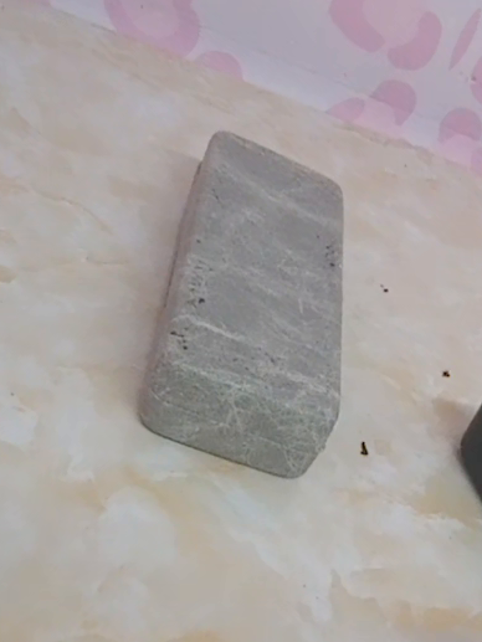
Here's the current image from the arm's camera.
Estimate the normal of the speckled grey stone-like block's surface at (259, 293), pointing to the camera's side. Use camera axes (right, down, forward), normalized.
x=0.34, y=-0.74, z=-0.58

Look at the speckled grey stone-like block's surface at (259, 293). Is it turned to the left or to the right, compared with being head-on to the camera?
right

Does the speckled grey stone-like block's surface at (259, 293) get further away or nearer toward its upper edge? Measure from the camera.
further away

